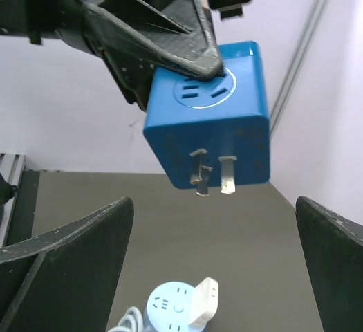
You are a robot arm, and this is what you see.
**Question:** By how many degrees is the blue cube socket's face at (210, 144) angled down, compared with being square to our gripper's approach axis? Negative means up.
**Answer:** 1

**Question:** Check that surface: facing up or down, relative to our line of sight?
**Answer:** Down.

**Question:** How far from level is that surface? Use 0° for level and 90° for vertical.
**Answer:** 67°.

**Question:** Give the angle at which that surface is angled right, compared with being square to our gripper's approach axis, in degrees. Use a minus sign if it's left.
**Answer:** -2

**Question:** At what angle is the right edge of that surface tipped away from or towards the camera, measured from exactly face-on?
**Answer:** 4° towards the camera.

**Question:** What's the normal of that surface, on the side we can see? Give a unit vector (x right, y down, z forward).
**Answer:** (-0.12, 0.77, -0.63)

